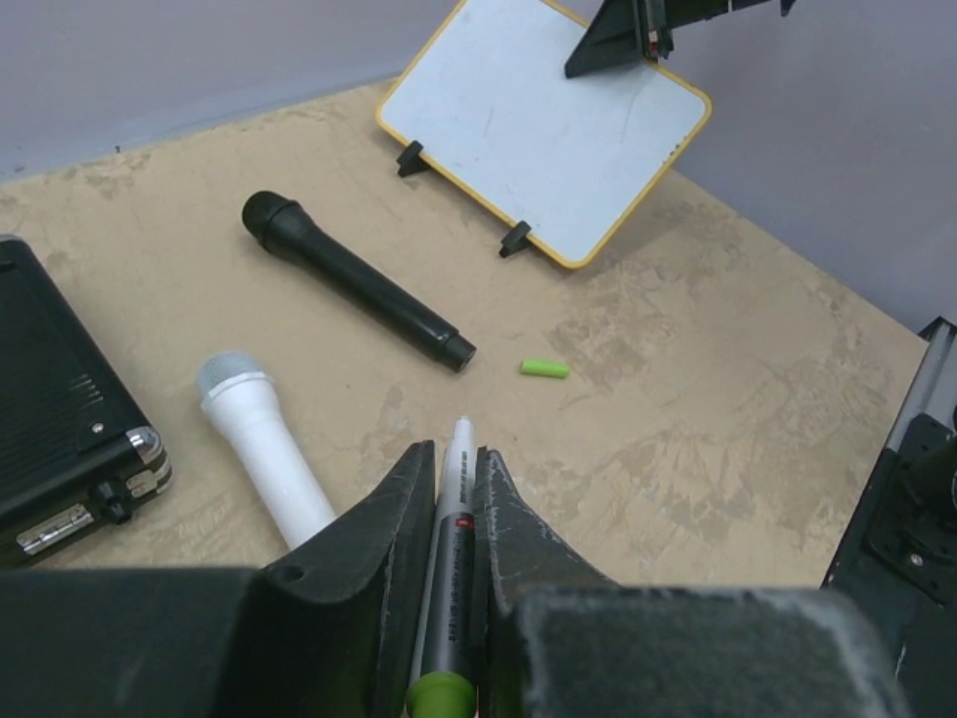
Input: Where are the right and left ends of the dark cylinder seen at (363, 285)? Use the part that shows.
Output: (469, 360) and (245, 202)
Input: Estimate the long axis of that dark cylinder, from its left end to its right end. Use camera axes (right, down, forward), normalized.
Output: (0.81, 0.57, -0.13)
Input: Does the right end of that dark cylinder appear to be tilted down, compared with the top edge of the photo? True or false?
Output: True.
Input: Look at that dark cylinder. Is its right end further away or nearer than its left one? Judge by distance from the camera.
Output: Nearer.
